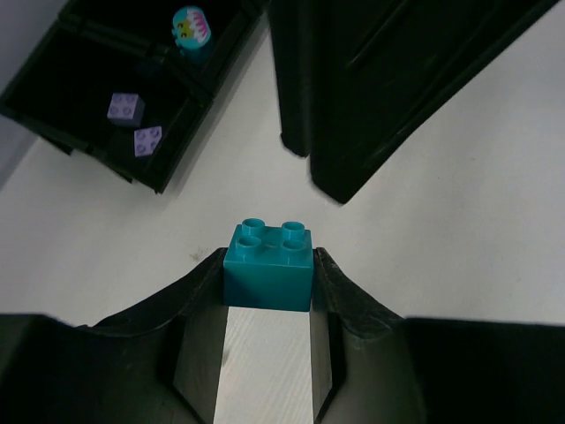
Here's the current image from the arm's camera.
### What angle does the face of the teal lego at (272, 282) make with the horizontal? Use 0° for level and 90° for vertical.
33°

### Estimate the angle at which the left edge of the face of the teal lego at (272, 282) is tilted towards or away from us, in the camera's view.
away from us by 5°

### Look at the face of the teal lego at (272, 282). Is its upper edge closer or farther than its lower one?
closer

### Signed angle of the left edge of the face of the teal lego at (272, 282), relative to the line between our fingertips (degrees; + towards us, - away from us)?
-3

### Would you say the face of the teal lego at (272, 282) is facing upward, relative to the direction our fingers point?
yes

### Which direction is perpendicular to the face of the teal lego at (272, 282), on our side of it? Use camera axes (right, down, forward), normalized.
(-0.05, 0.30, -0.95)

